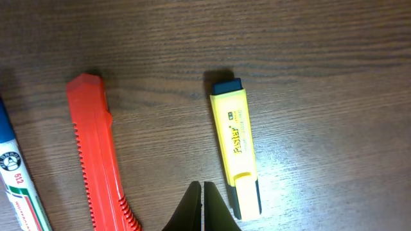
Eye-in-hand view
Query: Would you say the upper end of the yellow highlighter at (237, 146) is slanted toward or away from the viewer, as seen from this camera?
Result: Toward.
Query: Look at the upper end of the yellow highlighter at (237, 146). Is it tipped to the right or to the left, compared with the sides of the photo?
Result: Left.
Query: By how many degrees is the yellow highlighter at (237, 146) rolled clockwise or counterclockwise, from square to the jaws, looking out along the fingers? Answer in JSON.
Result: {"direction": "CCW", "degrees": 12}
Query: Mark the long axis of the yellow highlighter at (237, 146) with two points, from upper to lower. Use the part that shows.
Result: (224, 80) and (250, 220)
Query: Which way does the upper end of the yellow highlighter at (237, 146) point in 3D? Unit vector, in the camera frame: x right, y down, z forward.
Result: (-0.20, -0.94, -0.27)
